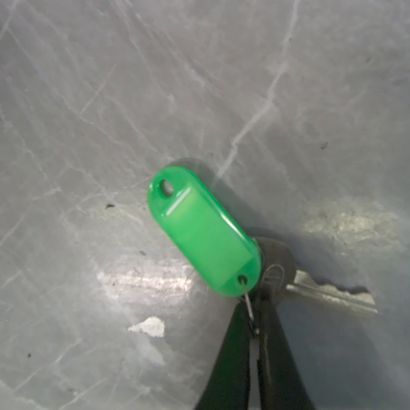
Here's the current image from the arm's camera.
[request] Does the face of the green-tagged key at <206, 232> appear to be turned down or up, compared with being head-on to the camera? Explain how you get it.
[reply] Normal (right, down, forward): x=-0.26, y=0.18, z=-0.95
Result: down
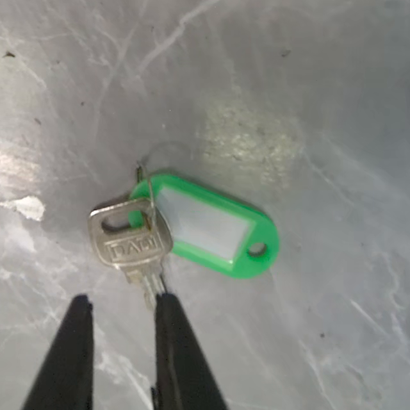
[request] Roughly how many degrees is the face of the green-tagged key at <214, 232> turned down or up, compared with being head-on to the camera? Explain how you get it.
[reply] Normal (right, down, forward): x=0.15, y=0.47, z=-0.87
Result: 32 degrees down
